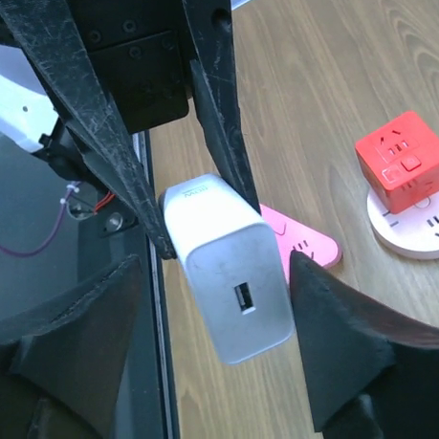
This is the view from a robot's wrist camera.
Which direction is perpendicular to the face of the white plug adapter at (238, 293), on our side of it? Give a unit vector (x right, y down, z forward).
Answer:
x=0.25, y=0.32, z=-0.91
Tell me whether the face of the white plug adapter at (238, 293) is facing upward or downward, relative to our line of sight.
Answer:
down
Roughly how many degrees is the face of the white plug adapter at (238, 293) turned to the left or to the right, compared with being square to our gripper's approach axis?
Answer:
18° right
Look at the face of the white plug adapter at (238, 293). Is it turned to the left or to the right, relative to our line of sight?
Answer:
right
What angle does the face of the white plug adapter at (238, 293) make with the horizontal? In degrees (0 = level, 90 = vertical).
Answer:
58°
